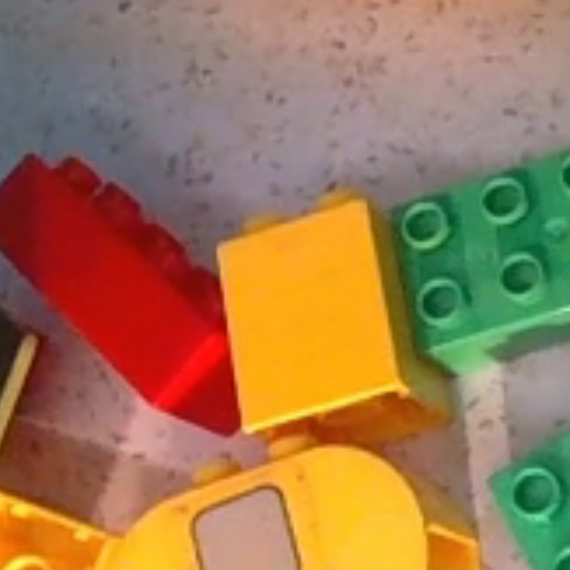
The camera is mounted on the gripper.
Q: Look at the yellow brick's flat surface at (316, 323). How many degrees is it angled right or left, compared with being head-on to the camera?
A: 25 degrees left.
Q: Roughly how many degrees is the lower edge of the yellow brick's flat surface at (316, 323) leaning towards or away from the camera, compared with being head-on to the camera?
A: 17 degrees towards.
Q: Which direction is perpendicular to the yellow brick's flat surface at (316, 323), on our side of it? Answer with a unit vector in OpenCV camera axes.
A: x=-0.43, y=-0.29, z=-0.85
